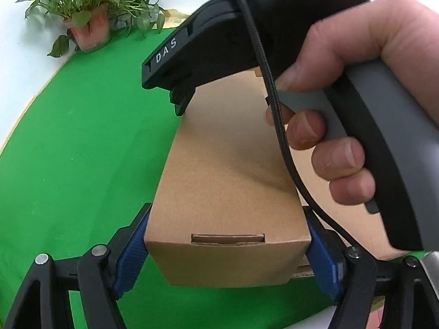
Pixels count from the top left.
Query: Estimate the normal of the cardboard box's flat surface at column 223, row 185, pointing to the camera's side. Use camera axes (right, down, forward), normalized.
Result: [-0.03, -0.76, -0.65]
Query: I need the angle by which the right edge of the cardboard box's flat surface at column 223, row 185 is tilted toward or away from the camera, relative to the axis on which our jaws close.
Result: 2 deg toward the camera.
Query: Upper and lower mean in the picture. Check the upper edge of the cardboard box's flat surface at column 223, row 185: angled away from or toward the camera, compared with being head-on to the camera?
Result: Away from the camera.
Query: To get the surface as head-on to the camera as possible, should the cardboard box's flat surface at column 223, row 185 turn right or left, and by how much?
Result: Turn it 2 deg right.
